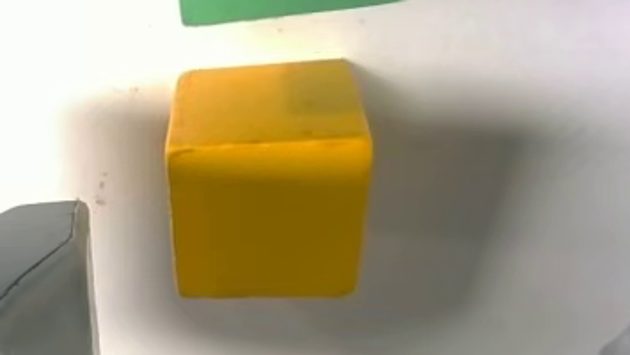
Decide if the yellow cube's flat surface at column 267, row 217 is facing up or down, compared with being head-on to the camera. Down
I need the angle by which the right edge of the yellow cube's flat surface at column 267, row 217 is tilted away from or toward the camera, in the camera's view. Away by 3 degrees
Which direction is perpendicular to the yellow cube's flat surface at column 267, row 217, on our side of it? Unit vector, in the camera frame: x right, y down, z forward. [0.09, 0.50, -0.86]
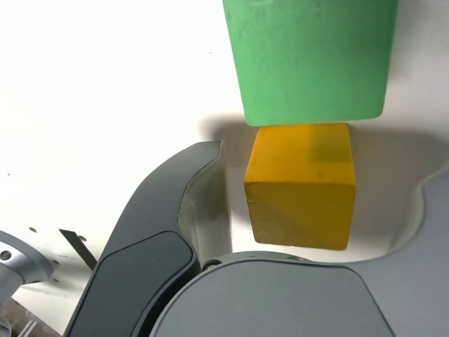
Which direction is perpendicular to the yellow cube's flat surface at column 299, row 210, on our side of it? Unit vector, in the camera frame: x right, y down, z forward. [-0.26, 0.56, -0.79]
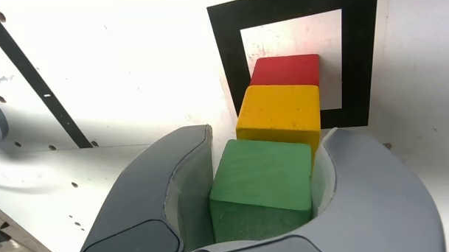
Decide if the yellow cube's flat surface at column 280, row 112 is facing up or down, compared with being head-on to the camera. Up
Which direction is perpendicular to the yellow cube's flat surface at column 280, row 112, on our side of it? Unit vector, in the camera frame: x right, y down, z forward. [-0.13, -0.76, -0.63]
